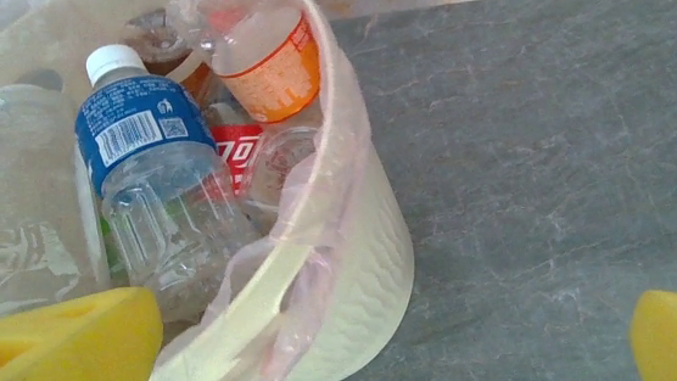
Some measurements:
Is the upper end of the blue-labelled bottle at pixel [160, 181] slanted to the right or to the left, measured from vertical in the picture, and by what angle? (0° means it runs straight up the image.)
19° to the left.
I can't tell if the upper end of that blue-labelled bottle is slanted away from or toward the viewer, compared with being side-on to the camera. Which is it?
Away from the viewer.
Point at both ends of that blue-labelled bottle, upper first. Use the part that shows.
[113, 45] and [206, 313]
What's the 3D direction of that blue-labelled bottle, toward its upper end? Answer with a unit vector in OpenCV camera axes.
(-0.42, -0.88, 0.23)
